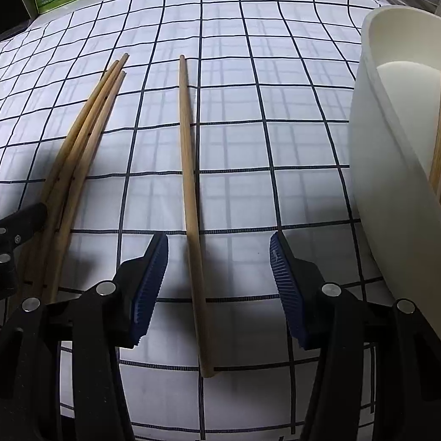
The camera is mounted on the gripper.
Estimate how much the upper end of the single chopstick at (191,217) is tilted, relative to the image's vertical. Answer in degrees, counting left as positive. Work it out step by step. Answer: Ends: upper (183,55); lower (208,377)
Result: 4
